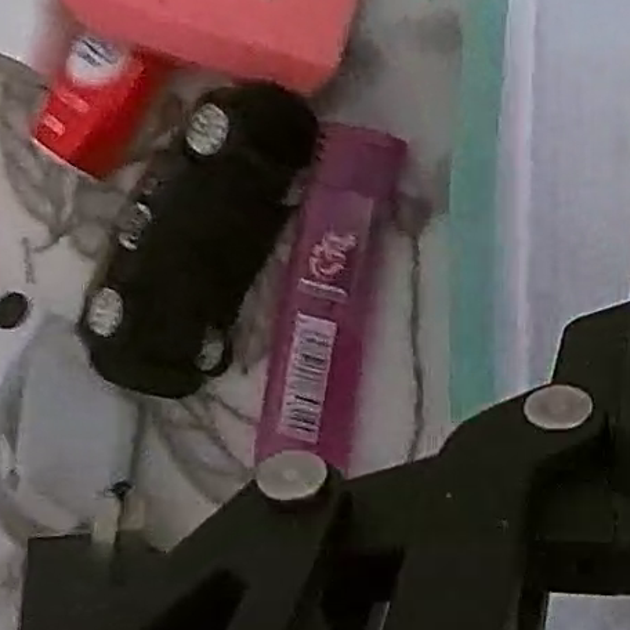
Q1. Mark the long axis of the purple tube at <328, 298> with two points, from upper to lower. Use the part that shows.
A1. <366, 127> and <301, 470>

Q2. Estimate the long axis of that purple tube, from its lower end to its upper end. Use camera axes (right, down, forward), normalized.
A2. (0.21, -0.98, -0.04)

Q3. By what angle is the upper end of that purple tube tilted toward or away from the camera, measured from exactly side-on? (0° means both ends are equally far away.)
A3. 1° toward

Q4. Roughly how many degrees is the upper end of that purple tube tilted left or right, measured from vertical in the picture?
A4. 11° right

